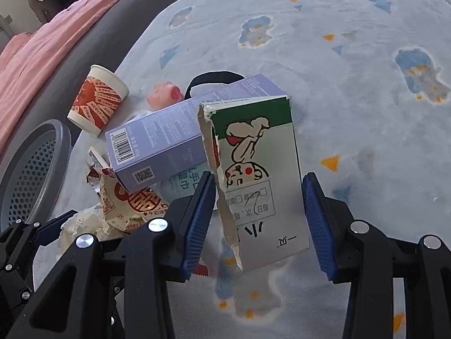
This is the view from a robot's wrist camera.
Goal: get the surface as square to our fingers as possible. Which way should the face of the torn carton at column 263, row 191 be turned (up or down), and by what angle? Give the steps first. Normal (right, down, forward): (0.19, 0.33, -0.92)
Fingers: (0.12, -0.46, 0.88)
Result: turn it down by 7 degrees
